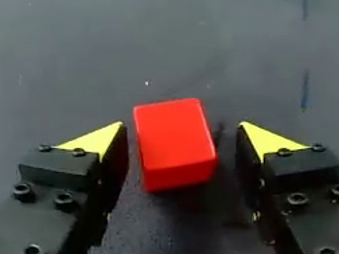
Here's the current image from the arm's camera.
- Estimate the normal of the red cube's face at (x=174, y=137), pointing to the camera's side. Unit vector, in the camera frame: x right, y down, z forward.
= (0.04, -0.48, -0.88)
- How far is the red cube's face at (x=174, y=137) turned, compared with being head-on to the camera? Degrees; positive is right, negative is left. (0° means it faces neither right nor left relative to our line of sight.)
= 3
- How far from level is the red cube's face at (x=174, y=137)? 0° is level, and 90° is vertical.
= 1°
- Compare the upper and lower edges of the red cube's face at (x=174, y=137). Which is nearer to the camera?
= lower
